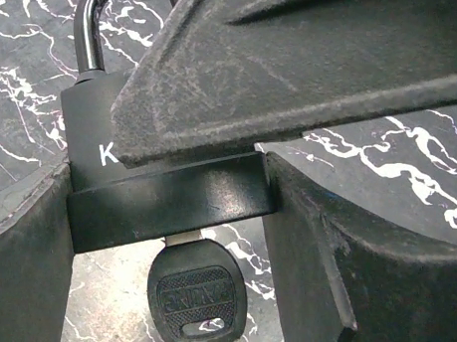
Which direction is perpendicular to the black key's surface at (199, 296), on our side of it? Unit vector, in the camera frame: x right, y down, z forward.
(0.04, 0.13, -0.99)
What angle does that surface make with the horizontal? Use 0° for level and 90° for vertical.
31 deg.
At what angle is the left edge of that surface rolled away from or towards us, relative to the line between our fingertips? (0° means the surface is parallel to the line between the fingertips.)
4 deg away.
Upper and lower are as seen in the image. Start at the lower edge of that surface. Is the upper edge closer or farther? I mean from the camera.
Closer.
